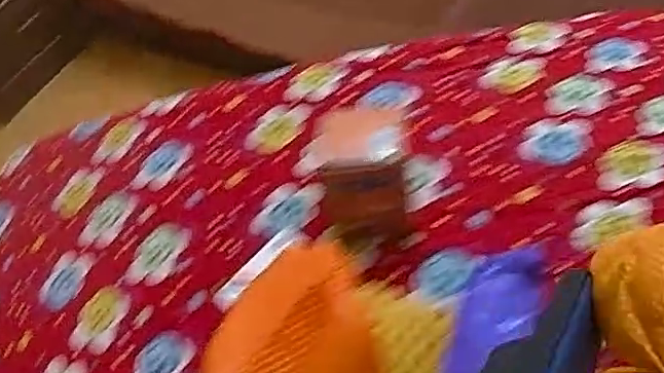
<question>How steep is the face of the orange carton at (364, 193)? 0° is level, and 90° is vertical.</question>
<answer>89 deg</answer>
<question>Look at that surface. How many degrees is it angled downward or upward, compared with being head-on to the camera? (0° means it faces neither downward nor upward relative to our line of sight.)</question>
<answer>43 deg downward</answer>
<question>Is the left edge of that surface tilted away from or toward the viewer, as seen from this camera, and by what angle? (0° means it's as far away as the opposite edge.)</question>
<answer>3 deg away from the viewer</answer>
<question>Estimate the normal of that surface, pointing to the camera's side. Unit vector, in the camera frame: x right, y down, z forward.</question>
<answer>(-0.08, 0.67, -0.74)</answer>
